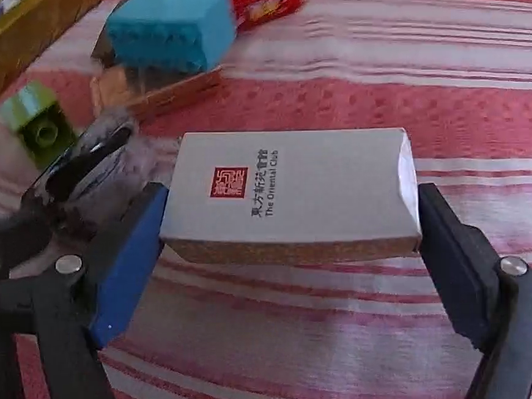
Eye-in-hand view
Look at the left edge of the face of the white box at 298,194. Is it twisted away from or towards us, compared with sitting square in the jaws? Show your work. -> Normal (right, down, forward): x=-0.18, y=-0.44, z=-0.88
Line between the fingertips: x=1.00, y=0.01, z=-0.06
Result: Away.
